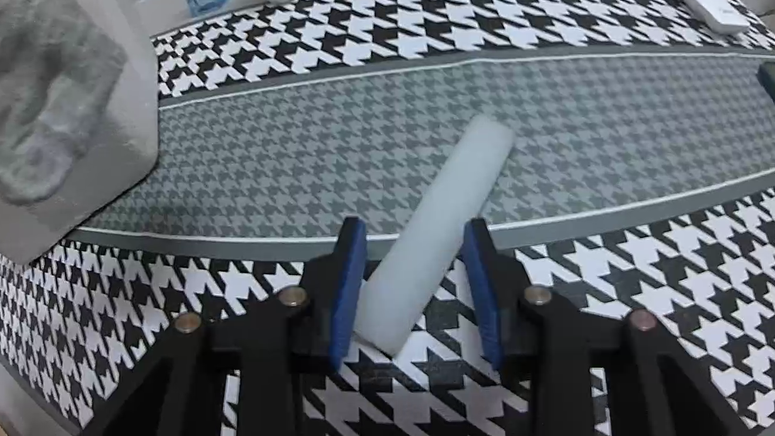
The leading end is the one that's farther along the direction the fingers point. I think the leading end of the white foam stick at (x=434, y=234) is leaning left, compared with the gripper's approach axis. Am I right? No.
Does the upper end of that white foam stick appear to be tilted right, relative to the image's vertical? Yes.
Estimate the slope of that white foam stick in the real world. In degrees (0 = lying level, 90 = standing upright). 1 deg.
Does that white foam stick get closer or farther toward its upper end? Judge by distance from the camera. Farther.
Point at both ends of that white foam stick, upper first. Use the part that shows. (x=497, y=122) and (x=367, y=342)
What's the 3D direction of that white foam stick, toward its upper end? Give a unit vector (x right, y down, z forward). x=0.53, y=-0.80, z=0.29
